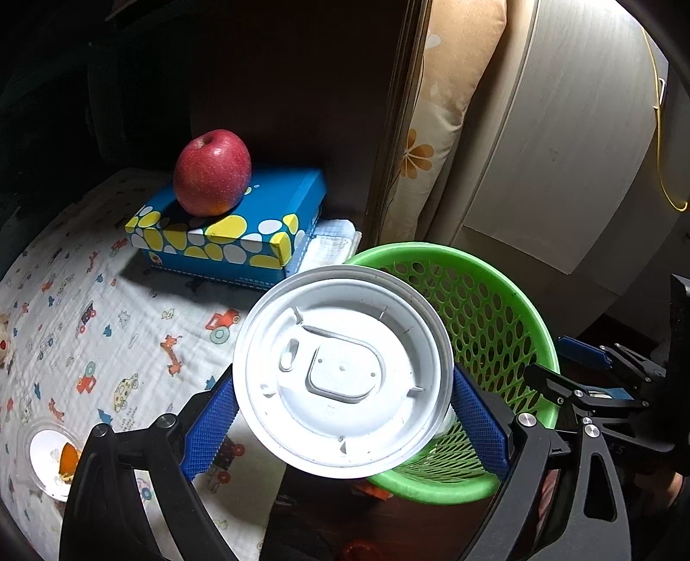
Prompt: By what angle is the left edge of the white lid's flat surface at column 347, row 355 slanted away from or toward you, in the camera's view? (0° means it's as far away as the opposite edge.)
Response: toward by 4°

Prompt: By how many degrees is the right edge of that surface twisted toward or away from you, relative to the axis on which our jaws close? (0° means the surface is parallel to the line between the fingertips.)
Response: away by 3°

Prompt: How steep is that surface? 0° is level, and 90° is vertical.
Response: 8°

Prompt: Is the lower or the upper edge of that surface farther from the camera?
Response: upper

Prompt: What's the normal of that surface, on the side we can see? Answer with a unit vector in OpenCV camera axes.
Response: [0.06, -0.54, -0.84]

